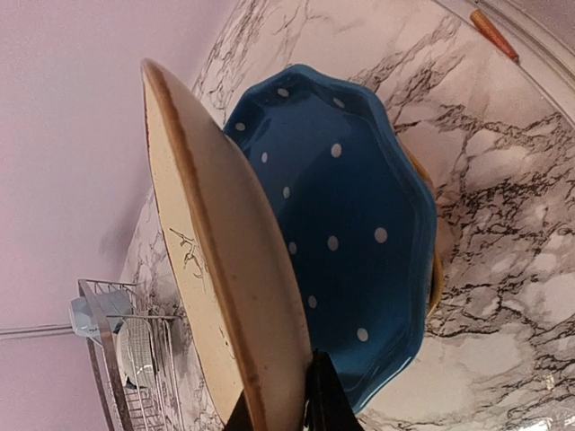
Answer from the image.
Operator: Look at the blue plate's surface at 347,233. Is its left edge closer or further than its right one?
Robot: Further.
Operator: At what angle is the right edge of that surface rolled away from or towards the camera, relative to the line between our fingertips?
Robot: 55 degrees towards the camera.
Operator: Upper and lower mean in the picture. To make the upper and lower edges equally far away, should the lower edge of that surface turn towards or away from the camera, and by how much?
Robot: Turn it 7 degrees towards the camera.
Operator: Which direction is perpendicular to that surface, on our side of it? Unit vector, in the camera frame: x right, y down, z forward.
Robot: [-0.80, 0.04, -0.60]
